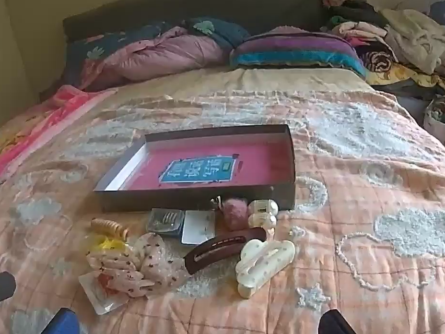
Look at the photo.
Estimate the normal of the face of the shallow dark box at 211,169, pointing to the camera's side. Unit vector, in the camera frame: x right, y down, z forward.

x=-0.13, y=-0.87, z=-0.47

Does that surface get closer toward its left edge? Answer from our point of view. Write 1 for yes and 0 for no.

0

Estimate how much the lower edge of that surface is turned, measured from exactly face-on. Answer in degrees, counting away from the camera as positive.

-61

